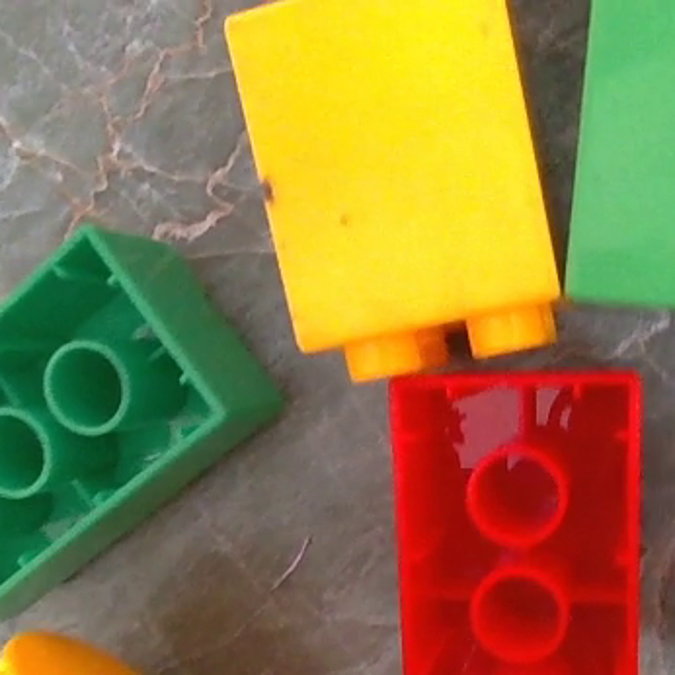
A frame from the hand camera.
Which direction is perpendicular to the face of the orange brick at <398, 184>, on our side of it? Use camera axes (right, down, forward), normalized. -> x=-0.36, y=0.02, z=-0.93
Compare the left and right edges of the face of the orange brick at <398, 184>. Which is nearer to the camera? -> Right.
